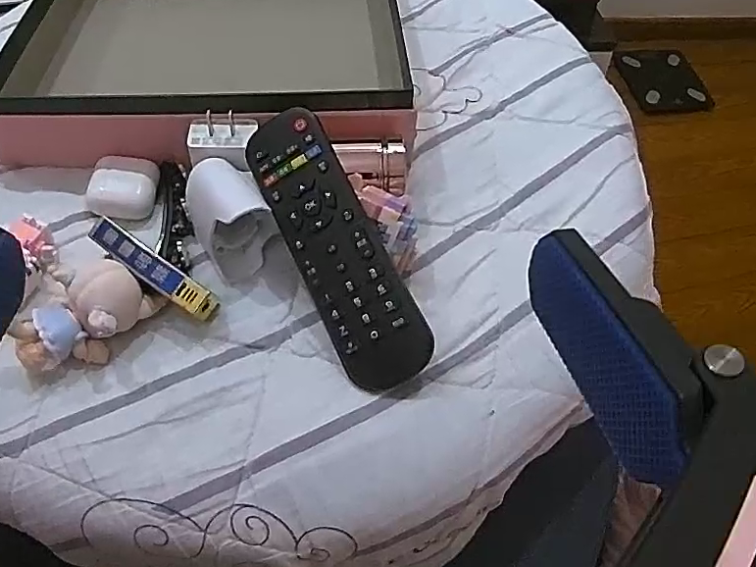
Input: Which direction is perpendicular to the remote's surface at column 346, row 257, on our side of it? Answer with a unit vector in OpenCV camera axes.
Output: (-0.29, -0.03, -0.96)
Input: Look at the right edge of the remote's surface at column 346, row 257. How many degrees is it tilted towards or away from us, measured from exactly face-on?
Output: 20° towards.
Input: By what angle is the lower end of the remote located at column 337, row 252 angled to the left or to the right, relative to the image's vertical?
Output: 26° right.
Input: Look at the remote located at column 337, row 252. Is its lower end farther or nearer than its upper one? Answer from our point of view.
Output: Nearer.
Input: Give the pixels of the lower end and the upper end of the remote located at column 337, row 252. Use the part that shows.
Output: column 402, row 385 and column 272, row 117
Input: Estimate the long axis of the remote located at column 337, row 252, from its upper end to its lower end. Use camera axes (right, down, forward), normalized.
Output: (0.44, 0.88, -0.16)
